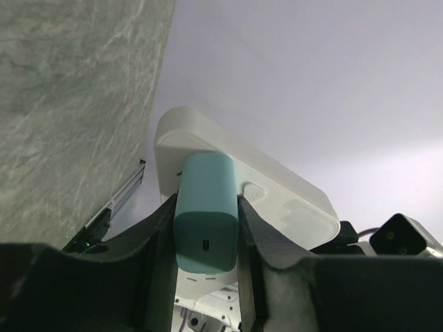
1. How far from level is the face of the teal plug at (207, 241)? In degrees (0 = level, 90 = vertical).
81 degrees
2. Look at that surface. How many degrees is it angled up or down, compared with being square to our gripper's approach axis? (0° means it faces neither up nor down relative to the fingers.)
up by 19 degrees
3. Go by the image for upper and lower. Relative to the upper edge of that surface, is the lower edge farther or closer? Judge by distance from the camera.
farther
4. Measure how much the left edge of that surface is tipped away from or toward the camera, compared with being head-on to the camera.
away from the camera by 4 degrees
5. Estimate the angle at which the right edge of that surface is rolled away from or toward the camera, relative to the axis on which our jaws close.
0 degrees
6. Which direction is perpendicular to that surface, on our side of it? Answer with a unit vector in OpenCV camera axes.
(0.00, 0.51, -0.86)
